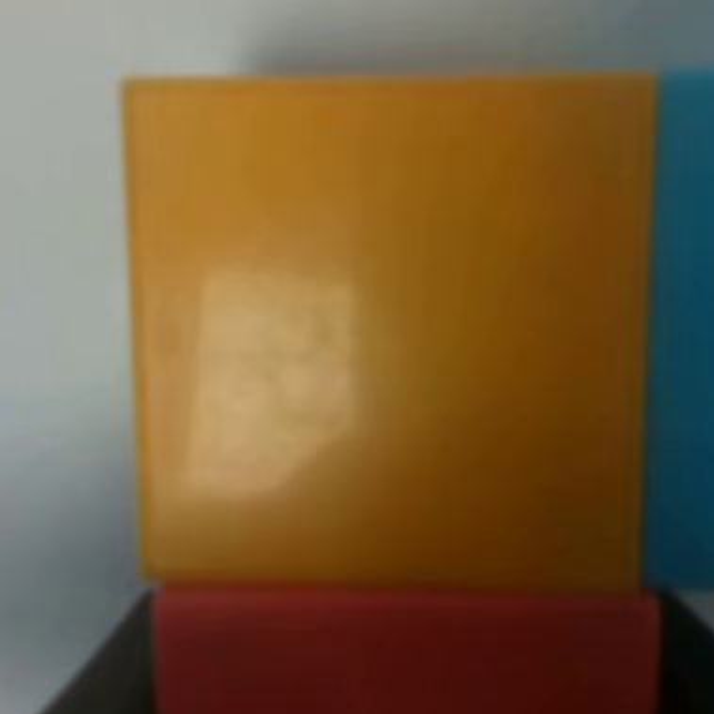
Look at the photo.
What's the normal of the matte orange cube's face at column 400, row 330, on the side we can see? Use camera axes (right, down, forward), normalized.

x=-0.02, y=0.21, z=-0.98

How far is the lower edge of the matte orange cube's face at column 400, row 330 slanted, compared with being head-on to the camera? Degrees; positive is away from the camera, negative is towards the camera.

11

